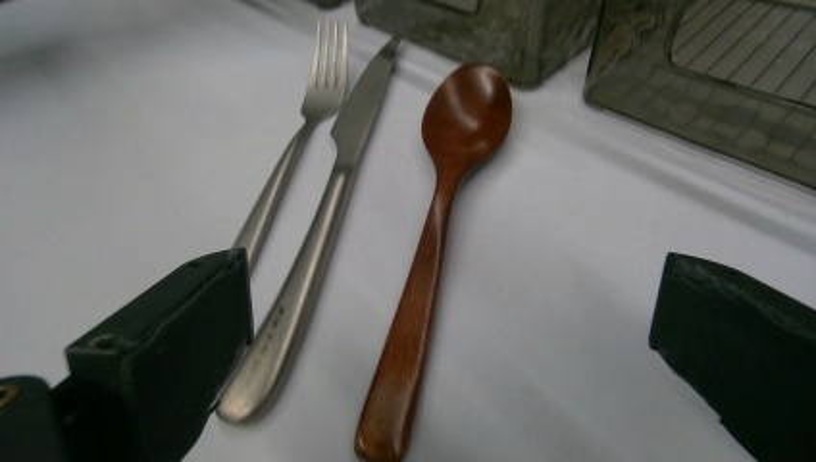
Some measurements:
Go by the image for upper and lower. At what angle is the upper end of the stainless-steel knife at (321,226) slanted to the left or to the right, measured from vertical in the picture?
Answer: to the right by 19 deg
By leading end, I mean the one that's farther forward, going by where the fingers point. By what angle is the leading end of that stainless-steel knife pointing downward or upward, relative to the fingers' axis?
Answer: upward by 36 deg
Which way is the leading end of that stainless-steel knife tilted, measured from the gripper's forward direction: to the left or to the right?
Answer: to the right
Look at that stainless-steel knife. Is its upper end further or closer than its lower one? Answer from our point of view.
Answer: further
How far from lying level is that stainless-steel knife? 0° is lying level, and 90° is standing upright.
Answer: 1 deg
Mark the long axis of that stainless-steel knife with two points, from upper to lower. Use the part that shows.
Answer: (389,35) and (251,427)
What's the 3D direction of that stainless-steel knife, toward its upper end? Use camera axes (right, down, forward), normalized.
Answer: [0.16, -0.79, 0.59]
